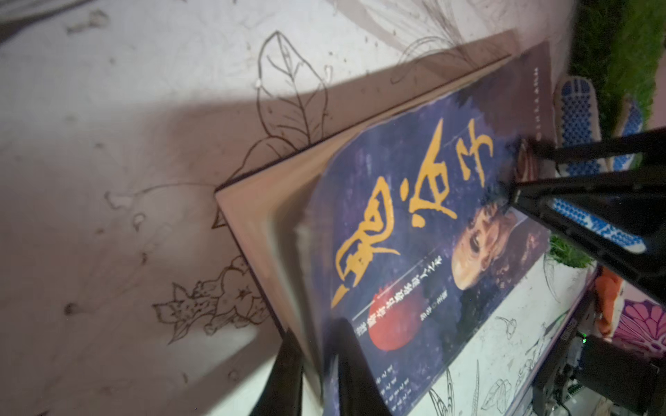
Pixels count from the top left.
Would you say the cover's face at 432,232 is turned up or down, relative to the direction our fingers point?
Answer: up
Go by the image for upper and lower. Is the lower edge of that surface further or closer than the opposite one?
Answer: further
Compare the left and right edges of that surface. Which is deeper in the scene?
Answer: the right edge
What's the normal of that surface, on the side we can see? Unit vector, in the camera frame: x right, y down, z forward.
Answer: x=0.53, y=0.13, z=-0.84
